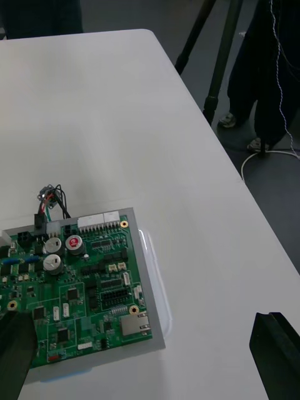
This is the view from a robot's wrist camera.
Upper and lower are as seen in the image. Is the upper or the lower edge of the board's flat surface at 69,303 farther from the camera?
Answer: upper
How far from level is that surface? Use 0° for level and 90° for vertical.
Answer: 1 degree
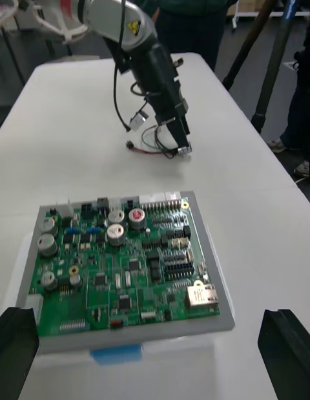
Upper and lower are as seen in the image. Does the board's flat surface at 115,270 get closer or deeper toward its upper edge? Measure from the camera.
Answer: deeper
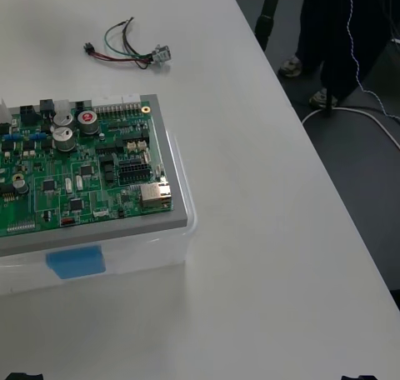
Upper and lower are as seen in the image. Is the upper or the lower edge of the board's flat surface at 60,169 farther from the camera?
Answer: upper
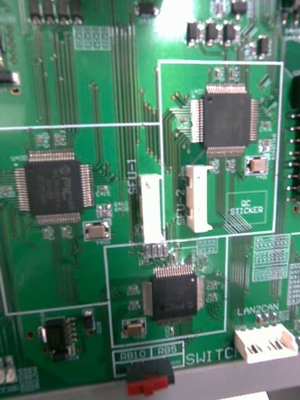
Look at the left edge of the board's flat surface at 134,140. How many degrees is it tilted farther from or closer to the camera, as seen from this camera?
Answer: closer by 5 degrees
